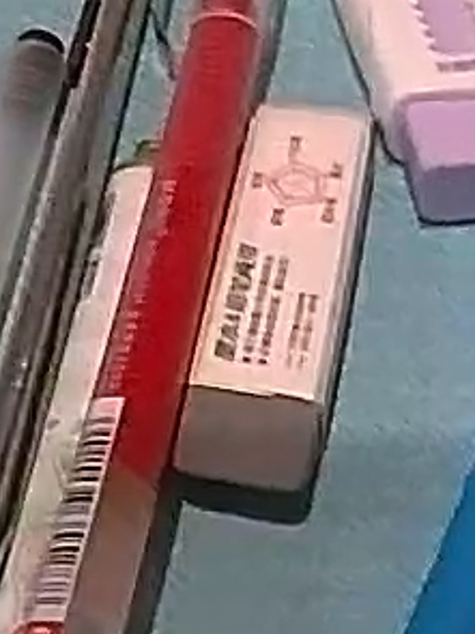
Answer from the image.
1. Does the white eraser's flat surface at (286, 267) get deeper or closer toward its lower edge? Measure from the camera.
Closer
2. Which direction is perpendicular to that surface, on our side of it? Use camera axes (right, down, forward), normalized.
x=-0.01, y=-0.62, z=-0.78
